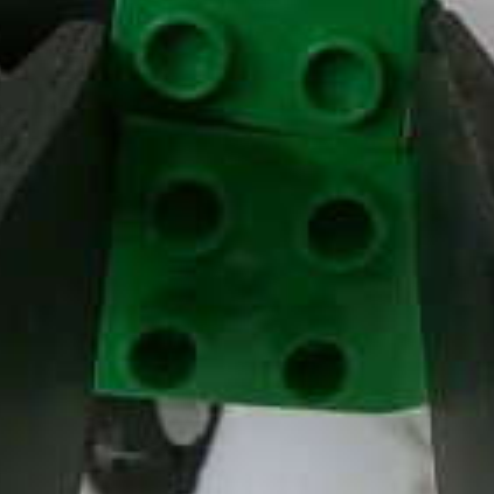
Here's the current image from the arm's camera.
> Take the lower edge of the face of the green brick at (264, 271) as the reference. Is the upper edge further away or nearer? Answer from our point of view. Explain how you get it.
Normal (right, down, forward): (0.03, 0.35, -0.94)
Result: Nearer
